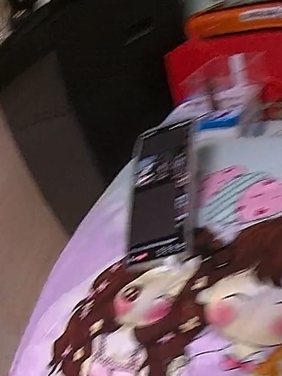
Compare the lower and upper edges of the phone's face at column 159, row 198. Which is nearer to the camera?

The lower edge

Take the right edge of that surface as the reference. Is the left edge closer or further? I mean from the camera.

Further

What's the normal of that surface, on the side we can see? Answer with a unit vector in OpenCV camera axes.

(-0.53, -0.48, -0.70)

